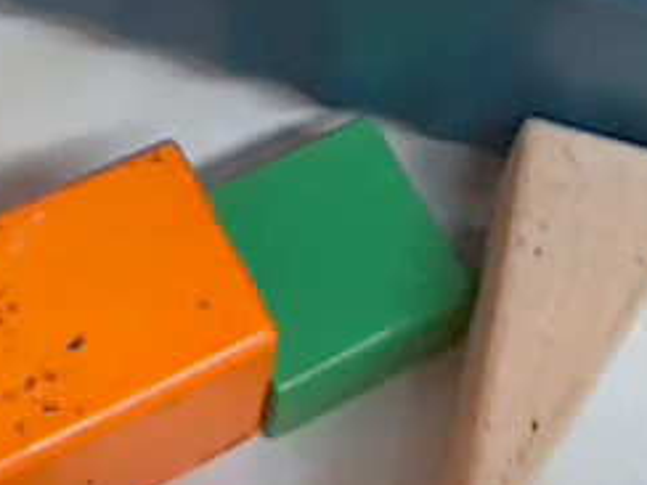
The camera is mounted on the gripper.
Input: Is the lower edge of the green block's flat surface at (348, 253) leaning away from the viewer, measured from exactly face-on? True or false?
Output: False
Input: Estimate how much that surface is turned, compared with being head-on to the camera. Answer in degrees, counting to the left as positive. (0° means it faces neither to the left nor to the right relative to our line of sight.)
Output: -5
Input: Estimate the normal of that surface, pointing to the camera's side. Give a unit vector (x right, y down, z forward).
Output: x=0.06, y=-0.45, z=-0.89
